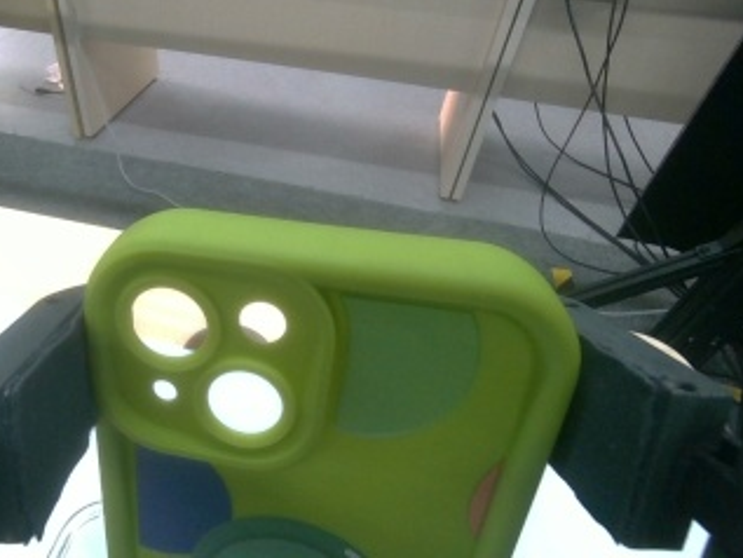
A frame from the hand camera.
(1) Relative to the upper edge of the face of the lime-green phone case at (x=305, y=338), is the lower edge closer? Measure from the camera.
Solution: no
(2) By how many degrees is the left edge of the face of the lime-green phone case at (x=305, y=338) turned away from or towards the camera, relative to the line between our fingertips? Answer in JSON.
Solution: {"direction": "away", "degrees": 8}
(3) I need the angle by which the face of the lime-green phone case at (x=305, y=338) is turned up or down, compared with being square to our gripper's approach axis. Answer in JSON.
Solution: {"direction": "down", "degrees": 2}
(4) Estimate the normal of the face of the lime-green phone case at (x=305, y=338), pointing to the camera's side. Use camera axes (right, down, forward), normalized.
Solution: [0.08, 0.34, -0.94]
